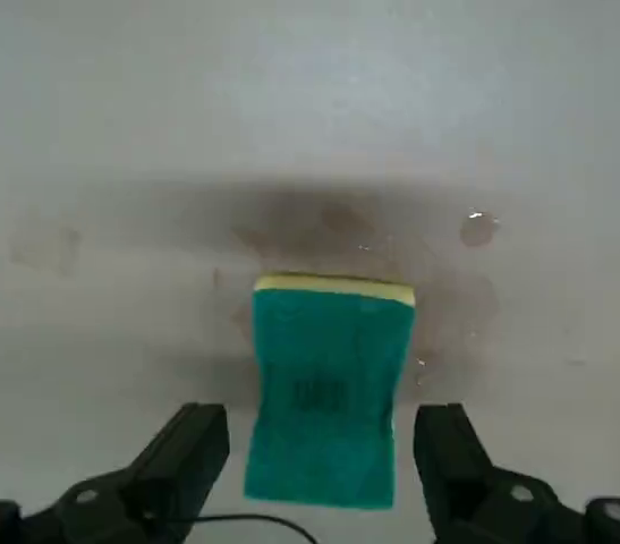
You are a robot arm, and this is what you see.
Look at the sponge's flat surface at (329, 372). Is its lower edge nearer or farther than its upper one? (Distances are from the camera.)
Farther.
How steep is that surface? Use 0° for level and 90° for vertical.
2 degrees.
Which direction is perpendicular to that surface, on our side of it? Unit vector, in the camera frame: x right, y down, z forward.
x=-0.11, y=0.25, z=-0.96
